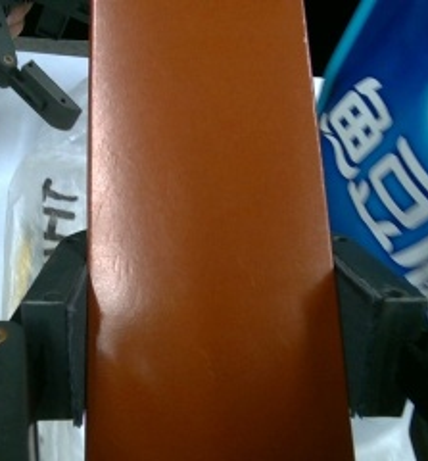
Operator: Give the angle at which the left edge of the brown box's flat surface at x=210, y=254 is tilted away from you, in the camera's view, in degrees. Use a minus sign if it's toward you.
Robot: -8
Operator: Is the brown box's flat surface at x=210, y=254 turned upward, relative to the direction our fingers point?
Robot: Yes
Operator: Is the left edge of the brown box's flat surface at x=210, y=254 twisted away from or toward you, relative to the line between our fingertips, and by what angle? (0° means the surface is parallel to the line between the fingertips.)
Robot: 1° toward
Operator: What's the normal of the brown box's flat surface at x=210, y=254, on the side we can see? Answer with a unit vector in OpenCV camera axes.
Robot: [0.14, -0.17, -0.98]
